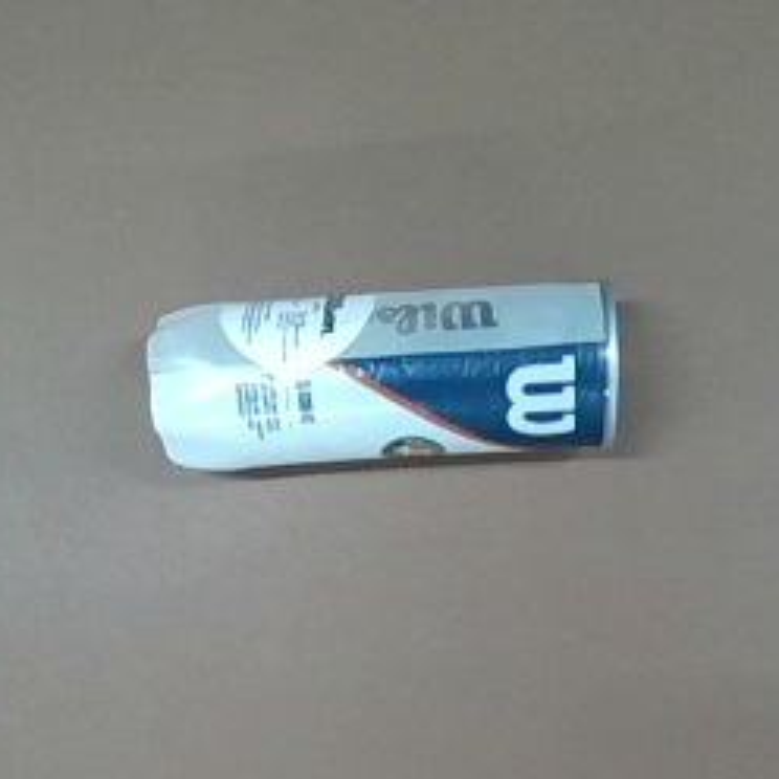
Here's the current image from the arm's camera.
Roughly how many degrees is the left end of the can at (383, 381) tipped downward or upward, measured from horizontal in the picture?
5 degrees down
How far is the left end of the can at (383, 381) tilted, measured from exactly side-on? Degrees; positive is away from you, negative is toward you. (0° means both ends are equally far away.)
5
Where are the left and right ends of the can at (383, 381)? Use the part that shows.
(149, 401) and (615, 363)
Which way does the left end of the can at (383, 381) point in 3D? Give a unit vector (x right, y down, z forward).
x=-0.99, y=0.08, z=0.08
